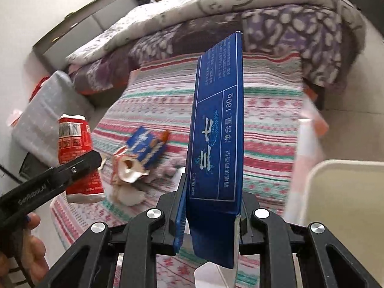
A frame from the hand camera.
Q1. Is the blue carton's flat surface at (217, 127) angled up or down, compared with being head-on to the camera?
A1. up

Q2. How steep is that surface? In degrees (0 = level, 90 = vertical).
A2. 29°

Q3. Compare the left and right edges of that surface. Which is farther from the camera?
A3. the left edge

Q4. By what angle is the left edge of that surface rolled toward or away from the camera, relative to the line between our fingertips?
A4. away from the camera by 47°

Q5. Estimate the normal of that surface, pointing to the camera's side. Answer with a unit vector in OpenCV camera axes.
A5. x=-0.79, y=-0.20, z=-0.59

